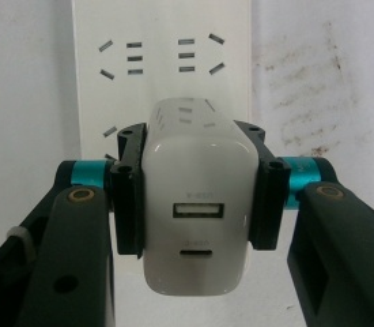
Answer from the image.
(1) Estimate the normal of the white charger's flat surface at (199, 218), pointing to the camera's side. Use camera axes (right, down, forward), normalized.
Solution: [0.07, 0.33, -0.94]
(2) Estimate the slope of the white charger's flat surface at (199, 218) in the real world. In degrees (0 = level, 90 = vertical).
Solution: 13°
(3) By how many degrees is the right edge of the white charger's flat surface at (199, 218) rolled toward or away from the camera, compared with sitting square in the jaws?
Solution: 1° toward
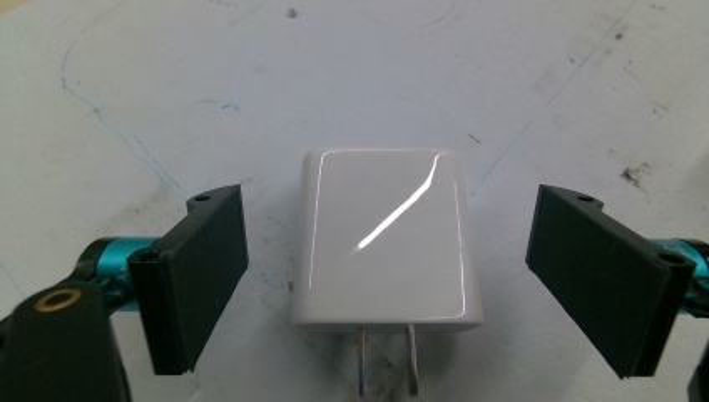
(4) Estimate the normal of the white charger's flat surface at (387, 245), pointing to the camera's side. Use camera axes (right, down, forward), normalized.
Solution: [-0.01, -0.43, -0.90]
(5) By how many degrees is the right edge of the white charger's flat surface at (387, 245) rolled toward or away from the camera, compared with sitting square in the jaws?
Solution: 0°
